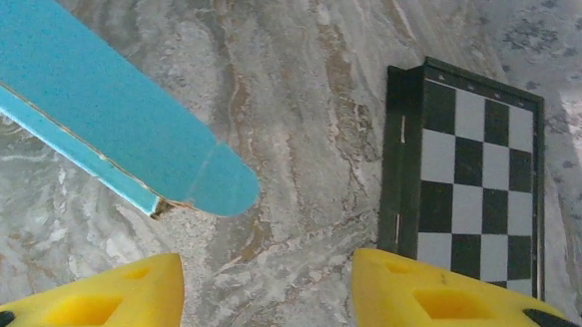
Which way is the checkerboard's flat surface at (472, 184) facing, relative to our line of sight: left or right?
Right.
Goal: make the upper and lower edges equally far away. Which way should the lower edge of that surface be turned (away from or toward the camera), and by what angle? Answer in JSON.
{"turn": "toward", "degrees": 4}
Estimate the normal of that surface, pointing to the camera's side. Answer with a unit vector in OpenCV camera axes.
(0.54, 0.02, -0.84)
